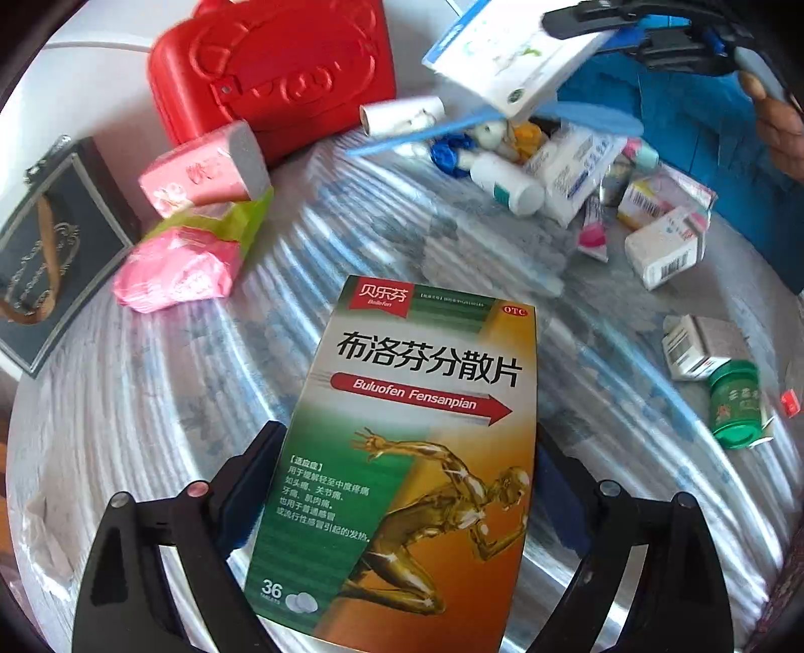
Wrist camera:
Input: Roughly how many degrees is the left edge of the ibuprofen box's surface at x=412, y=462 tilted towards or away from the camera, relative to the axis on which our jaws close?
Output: 2° away
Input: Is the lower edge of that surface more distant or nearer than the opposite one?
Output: Nearer
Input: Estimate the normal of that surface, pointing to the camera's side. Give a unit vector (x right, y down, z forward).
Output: (-0.02, -0.56, -0.83)
